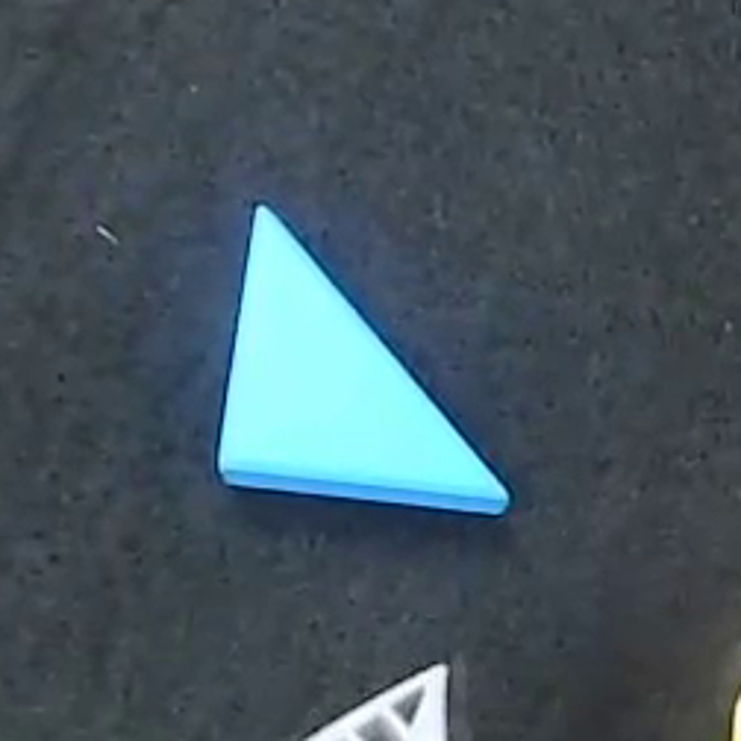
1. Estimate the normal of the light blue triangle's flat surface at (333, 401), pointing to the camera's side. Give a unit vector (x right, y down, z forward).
x=-0.01, y=-0.31, z=-0.95
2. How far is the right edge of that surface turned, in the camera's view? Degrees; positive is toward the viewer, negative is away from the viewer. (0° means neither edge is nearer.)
2
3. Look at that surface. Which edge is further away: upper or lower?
upper
